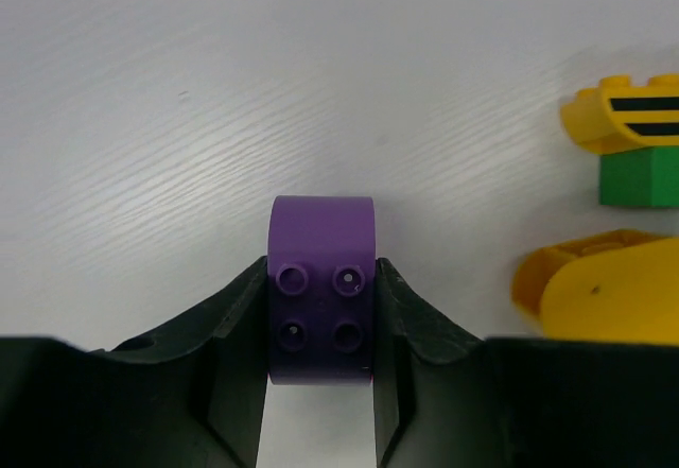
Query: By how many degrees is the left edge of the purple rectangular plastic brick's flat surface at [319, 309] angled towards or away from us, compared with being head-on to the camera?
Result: 4° away from us.
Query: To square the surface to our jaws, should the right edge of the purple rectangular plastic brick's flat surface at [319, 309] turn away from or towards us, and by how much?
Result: Turn it 1° away from us.
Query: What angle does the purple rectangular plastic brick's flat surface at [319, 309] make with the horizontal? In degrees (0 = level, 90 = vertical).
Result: 5°.
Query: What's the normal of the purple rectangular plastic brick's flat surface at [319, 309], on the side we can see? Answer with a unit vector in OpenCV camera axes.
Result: [-0.01, 0.04, -1.00]
